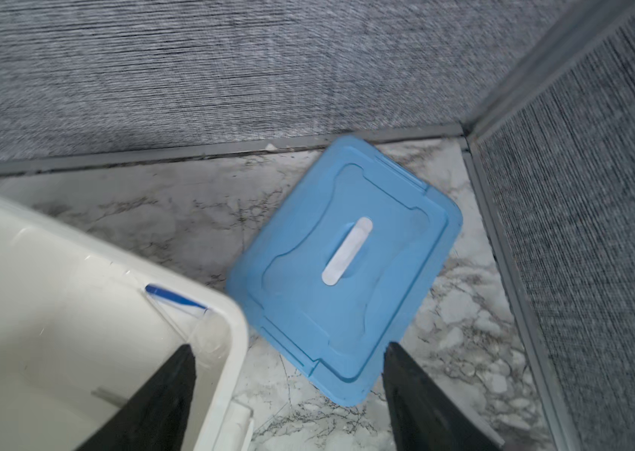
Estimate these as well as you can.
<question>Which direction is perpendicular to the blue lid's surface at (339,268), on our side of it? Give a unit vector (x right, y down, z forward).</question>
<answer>x=0.11, y=-0.28, z=-0.95</answer>
